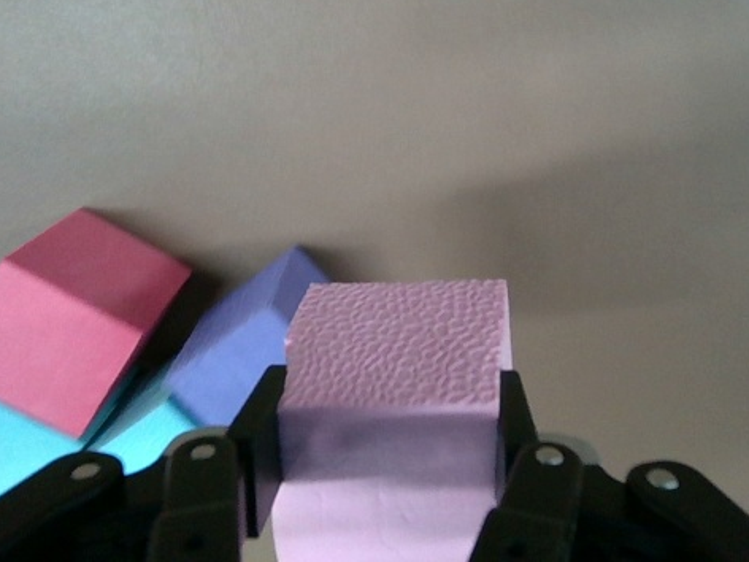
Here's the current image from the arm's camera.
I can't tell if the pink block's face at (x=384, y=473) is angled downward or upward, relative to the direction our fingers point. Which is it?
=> Down
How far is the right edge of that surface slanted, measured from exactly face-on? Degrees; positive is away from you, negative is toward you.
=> -8
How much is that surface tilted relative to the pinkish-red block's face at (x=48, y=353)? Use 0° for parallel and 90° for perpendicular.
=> 5°
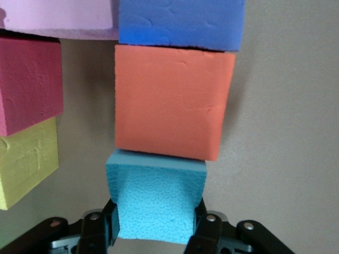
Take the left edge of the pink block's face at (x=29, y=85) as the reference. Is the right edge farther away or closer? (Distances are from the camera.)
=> Farther away
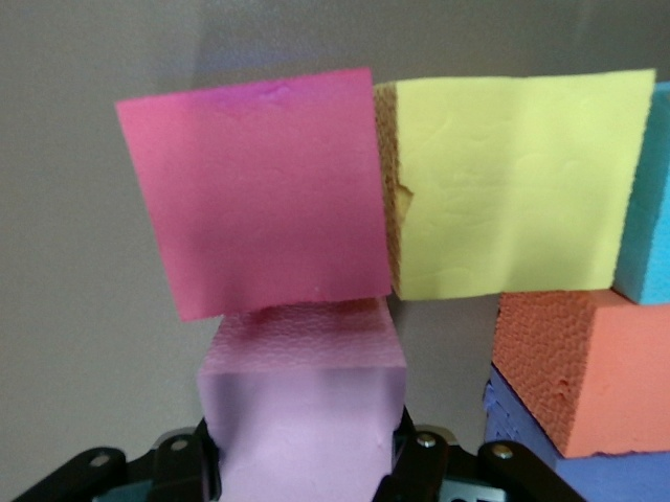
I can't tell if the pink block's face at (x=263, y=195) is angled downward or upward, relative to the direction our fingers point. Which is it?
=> Down
